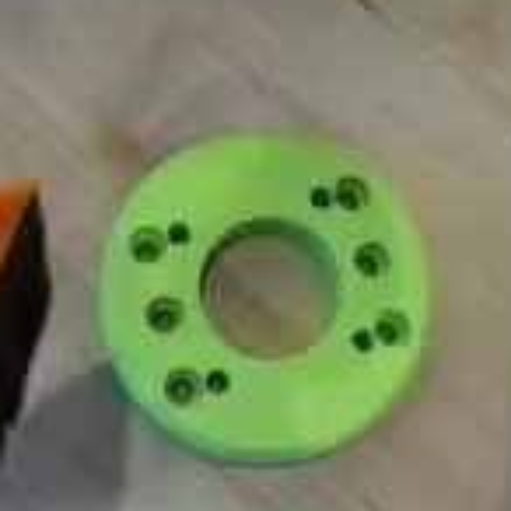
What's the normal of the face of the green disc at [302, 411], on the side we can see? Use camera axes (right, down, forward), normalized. [0.12, -0.21, -0.97]
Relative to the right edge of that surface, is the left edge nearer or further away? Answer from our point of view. Nearer.
